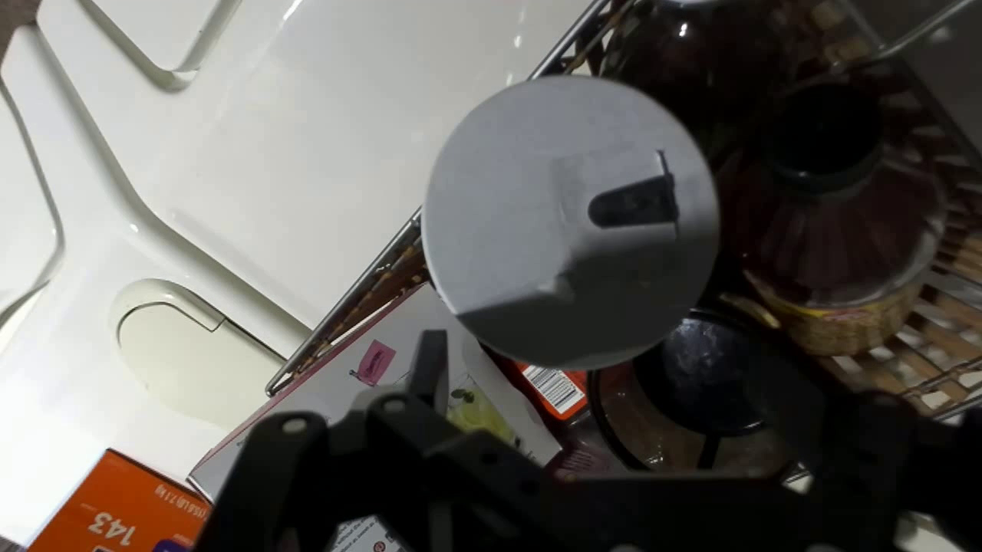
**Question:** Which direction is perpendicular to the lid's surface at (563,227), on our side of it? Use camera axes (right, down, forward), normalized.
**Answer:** (-0.05, 0.05, -1.00)

